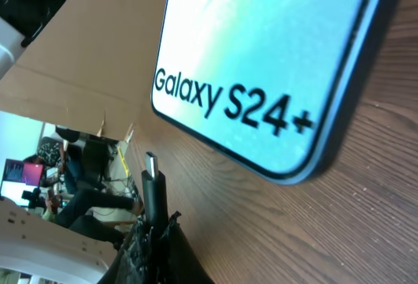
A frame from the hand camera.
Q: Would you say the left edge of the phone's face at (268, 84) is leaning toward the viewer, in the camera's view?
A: no
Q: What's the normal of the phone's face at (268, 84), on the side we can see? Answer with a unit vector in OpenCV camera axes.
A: [-0.78, -0.03, -0.63]
